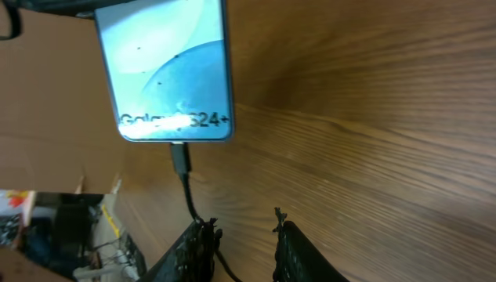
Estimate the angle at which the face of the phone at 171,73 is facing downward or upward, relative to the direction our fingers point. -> up by 7 degrees
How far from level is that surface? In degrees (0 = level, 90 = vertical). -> 44 degrees
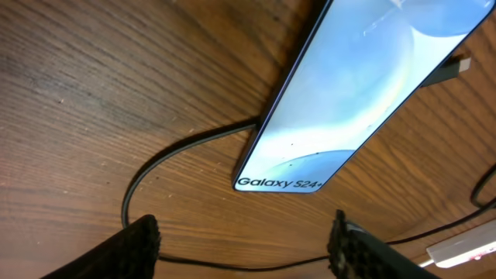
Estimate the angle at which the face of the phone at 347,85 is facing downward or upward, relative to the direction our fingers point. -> down by 22 degrees
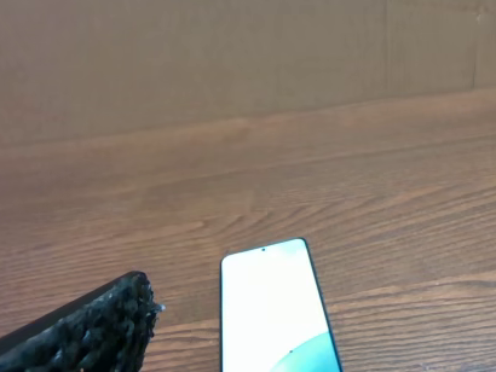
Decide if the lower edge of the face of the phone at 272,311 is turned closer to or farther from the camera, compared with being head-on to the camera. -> closer
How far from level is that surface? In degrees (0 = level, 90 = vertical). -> 0 degrees
